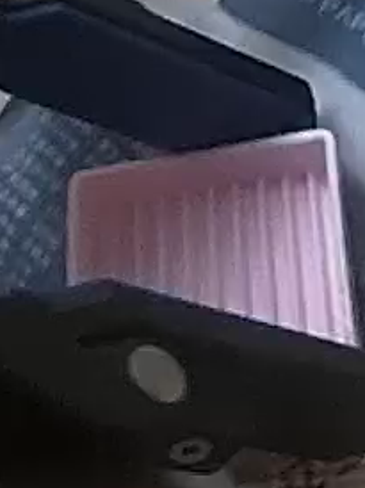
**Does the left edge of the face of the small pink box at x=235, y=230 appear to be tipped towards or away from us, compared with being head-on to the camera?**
away

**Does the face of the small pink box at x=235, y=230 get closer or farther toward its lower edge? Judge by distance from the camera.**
closer

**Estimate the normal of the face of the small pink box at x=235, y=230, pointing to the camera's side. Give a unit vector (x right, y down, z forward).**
(-0.33, -0.34, -0.88)

